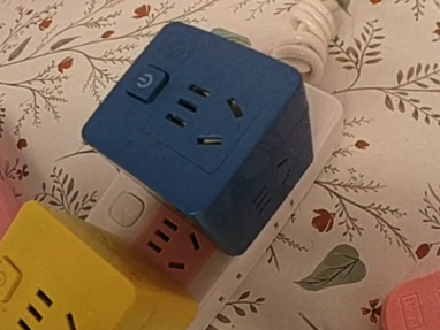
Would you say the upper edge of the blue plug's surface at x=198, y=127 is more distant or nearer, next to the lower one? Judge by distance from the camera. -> more distant
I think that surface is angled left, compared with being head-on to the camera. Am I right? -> yes
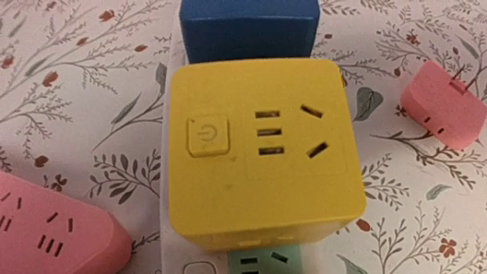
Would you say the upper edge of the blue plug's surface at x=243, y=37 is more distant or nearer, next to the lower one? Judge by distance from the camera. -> nearer
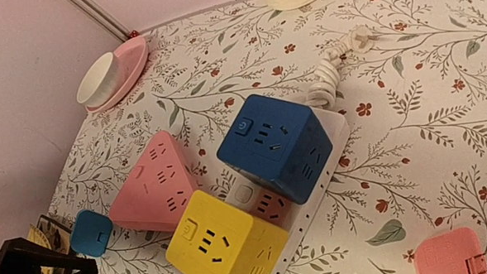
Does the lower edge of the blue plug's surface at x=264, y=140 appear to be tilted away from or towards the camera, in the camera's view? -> towards
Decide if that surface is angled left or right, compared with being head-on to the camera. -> left
